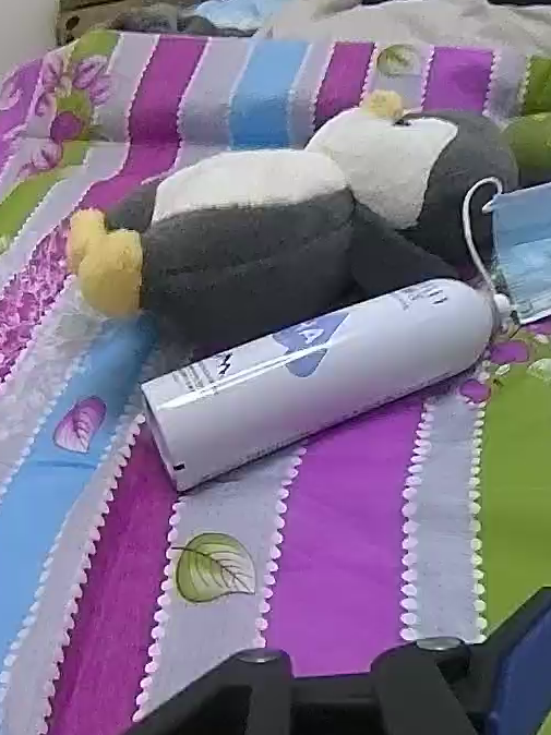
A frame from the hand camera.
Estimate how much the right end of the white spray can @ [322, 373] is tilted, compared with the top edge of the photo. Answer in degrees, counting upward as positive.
22
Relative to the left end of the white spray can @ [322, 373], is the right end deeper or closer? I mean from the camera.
deeper
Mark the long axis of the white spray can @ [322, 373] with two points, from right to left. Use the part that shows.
[494, 307] and [155, 444]
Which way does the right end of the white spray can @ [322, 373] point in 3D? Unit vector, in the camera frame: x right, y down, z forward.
[0.90, -0.33, 0.28]
